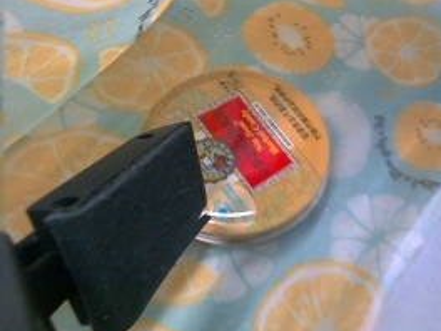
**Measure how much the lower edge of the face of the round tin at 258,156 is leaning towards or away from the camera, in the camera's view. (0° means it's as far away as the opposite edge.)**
towards by 27 degrees

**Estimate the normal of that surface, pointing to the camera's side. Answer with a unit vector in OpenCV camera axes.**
x=-0.10, y=-0.44, z=-0.89

